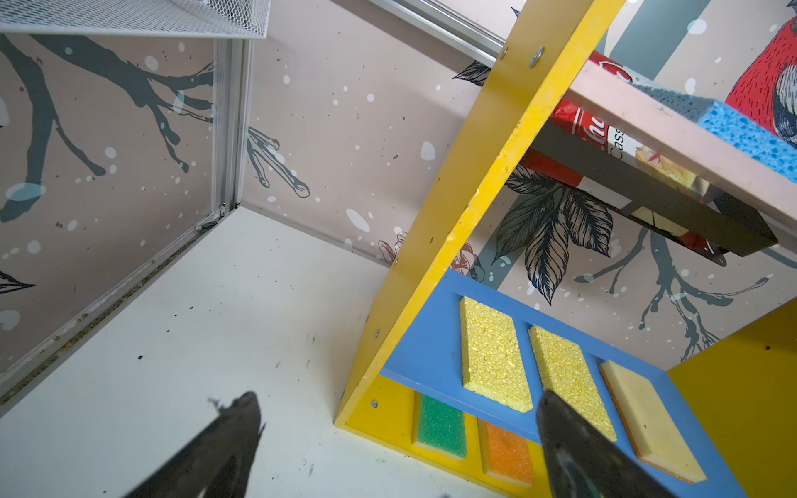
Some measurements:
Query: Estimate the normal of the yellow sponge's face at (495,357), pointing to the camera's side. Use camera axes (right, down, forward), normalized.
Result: [0.38, -0.73, -0.56]
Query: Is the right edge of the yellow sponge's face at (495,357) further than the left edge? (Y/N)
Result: Y
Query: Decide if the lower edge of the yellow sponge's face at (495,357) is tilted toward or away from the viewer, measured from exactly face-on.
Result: Toward the viewer
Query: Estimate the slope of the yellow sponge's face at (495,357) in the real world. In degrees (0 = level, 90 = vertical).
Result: 0 degrees
